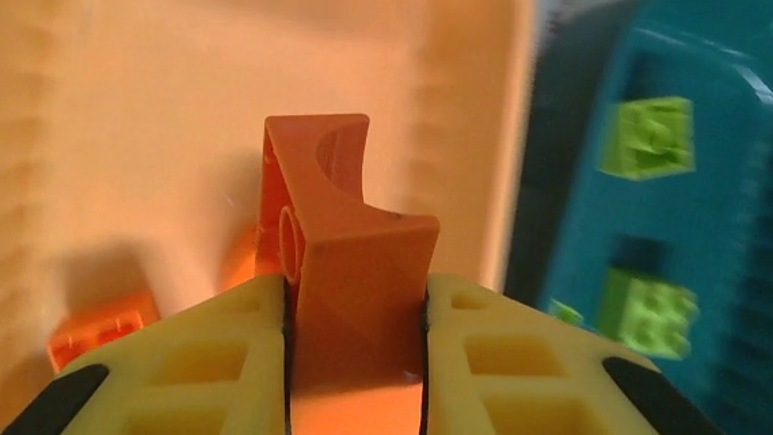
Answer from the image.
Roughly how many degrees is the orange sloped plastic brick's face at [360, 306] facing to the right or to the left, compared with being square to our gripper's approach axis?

15 deg right.

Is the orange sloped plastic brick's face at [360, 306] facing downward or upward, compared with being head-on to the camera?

Down.

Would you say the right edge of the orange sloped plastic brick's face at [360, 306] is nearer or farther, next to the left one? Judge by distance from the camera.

Farther.

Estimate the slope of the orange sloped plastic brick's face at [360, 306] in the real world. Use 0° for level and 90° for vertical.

15 deg.

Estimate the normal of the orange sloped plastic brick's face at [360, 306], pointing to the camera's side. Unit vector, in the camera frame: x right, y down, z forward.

(0.33, 0.47, -0.82)

